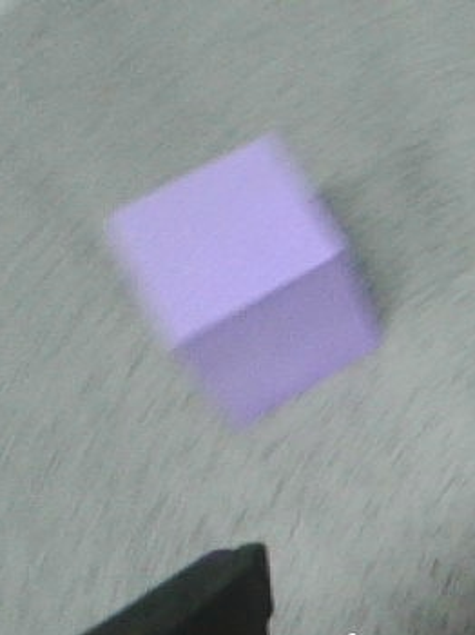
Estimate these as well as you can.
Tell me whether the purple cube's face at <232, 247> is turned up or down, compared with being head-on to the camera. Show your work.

Normal (right, down, forward): [-0.36, -0.53, -0.77]
Result: Up.

